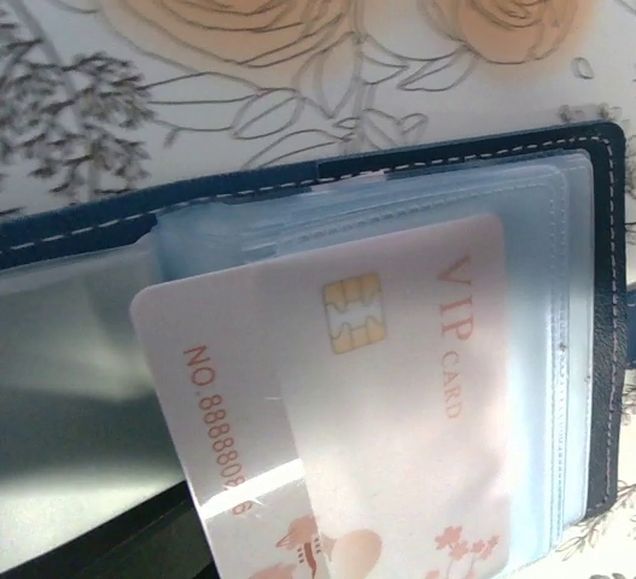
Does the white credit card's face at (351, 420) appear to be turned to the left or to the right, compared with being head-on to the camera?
to the right
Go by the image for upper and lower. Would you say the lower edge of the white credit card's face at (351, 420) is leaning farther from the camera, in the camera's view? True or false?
true
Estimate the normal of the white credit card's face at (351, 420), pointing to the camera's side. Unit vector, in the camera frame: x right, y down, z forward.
(0.28, 0.30, -0.91)
